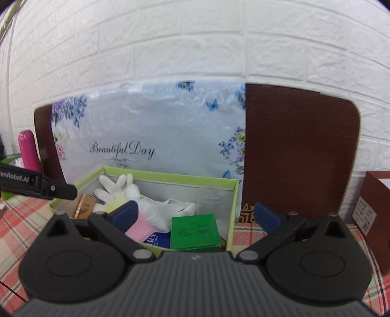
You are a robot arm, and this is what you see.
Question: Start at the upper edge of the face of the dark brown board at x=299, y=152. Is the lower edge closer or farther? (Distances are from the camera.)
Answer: farther

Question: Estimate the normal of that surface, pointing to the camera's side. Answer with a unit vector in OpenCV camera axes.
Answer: x=-0.26, y=0.31, z=-0.91

